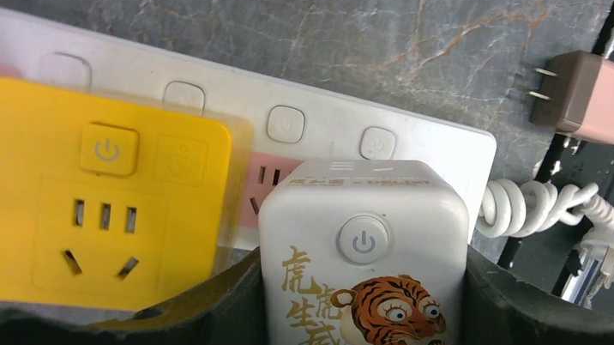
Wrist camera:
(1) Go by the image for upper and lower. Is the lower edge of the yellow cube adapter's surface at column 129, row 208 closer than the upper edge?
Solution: no
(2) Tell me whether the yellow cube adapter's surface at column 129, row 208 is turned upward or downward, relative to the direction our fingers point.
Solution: upward
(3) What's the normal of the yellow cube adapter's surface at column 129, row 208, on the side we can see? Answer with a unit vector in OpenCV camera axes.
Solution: [0.03, 0.15, -0.99]
